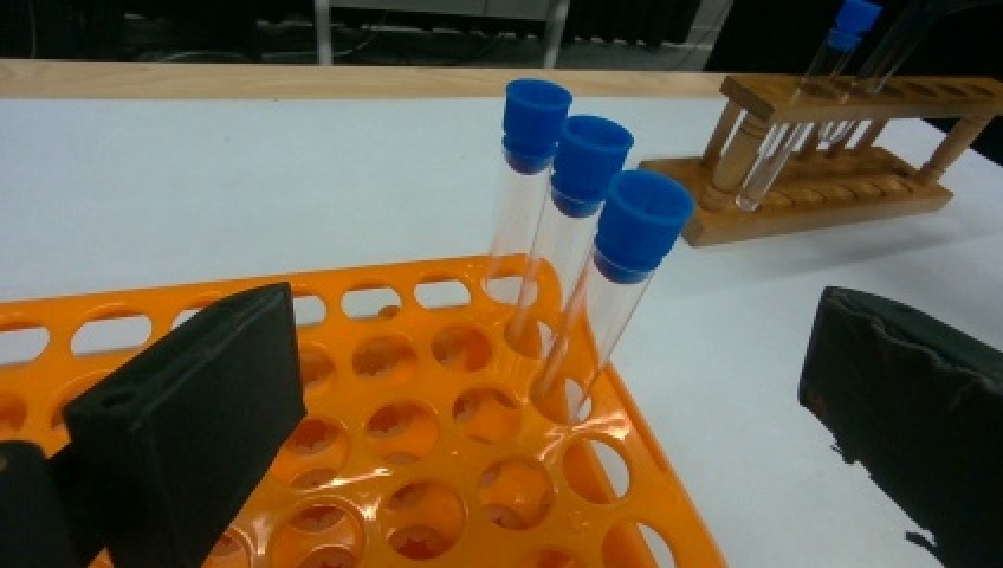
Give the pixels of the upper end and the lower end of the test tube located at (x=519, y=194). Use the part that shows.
(x=541, y=80) and (x=499, y=301)
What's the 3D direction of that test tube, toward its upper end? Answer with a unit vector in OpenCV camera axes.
(0.12, -0.65, -0.75)
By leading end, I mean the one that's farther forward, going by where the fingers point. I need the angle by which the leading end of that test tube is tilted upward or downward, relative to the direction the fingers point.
59° down
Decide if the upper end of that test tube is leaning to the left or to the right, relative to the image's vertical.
Right
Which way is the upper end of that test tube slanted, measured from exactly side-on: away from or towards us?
Towards
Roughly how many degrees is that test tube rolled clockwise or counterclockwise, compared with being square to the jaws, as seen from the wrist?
8° CW
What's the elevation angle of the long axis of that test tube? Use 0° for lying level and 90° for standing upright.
85°
